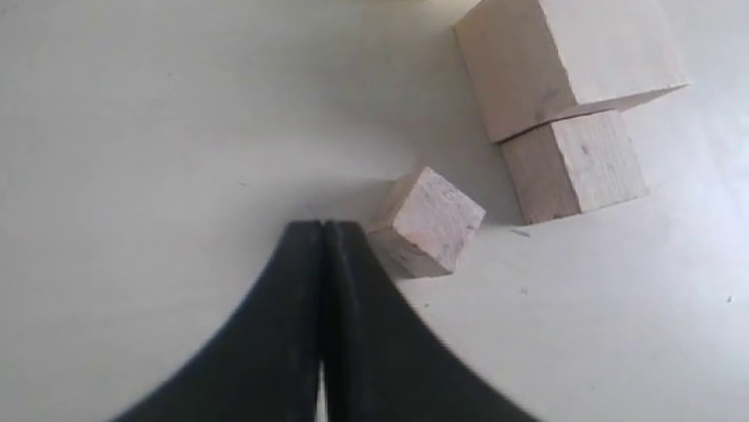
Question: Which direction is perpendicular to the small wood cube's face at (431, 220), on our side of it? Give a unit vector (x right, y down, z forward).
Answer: x=0.37, y=-0.16, z=-0.91

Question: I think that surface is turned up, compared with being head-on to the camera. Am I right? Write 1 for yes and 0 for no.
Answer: 1

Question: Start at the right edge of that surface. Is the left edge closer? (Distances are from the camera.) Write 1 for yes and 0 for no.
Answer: 1

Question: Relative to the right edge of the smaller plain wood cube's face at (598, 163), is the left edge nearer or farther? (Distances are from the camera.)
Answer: nearer

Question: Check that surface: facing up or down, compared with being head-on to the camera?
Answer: up

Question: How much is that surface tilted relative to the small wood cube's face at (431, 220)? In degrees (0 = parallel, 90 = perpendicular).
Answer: 0 degrees

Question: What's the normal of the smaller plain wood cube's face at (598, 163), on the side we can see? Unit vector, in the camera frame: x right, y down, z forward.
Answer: x=0.37, y=-0.16, z=-0.91

